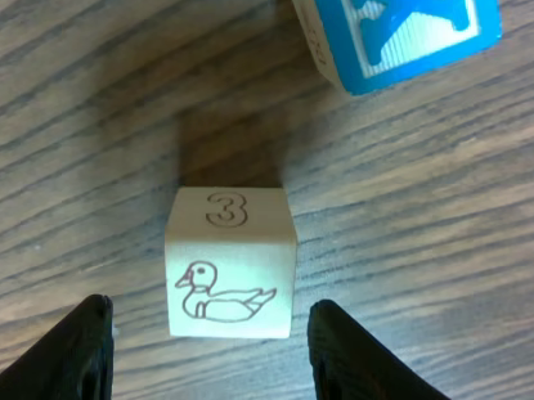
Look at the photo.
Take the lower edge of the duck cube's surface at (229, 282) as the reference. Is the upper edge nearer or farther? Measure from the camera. nearer
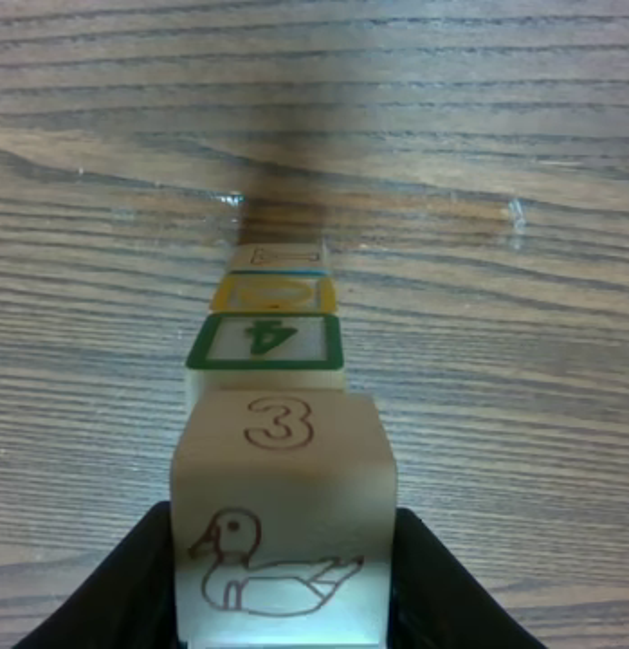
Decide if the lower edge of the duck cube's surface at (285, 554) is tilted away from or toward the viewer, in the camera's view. away
